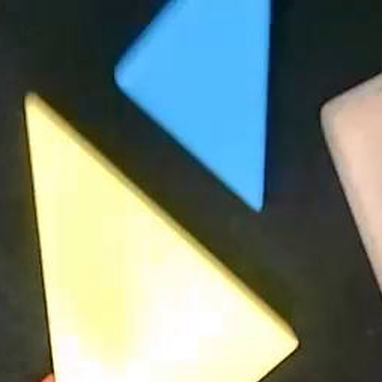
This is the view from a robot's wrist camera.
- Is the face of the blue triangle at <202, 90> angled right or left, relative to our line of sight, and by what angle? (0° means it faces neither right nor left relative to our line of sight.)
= 10° right
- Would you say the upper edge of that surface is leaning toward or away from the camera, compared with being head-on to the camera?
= toward the camera
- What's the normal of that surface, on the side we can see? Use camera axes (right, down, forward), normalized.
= (0.16, 0.28, -0.95)
